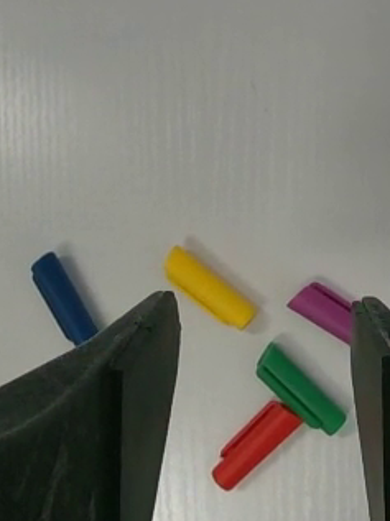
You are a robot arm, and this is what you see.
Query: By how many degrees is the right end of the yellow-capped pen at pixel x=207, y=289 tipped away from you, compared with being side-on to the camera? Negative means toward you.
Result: -8
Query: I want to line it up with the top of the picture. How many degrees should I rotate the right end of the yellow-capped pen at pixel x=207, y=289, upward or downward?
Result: turn it 39° up
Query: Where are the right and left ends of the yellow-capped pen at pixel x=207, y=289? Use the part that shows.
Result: x=249, y=322 and x=166, y=255
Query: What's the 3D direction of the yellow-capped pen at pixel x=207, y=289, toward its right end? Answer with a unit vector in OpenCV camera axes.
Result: [0.76, 0.62, -0.18]
